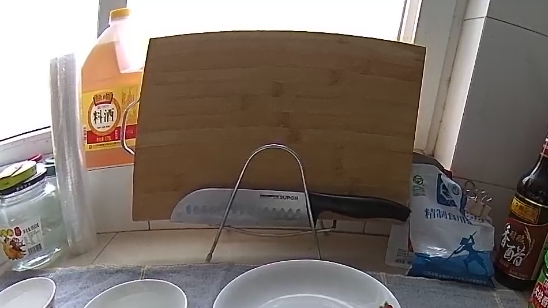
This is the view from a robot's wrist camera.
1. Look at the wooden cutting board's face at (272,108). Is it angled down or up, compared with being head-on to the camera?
up
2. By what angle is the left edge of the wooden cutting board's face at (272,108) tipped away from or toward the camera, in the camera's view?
away by 3 degrees
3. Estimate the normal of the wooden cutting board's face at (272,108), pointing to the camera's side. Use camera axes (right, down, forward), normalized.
x=-0.05, y=-0.07, z=-1.00
